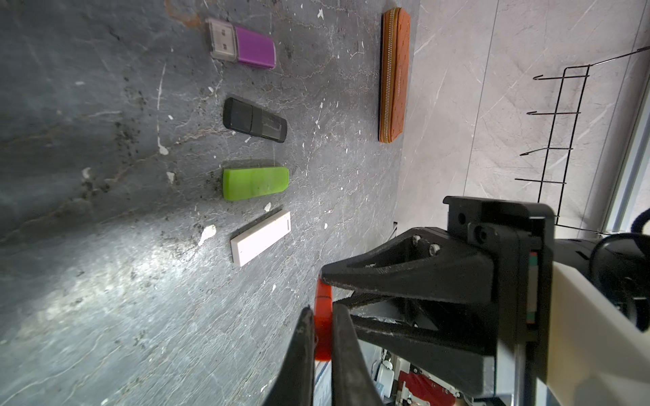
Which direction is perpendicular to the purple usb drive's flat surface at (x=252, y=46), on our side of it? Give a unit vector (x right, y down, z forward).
x=0.87, y=0.20, z=-0.44
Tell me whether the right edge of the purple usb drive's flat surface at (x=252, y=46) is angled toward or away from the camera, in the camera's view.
away
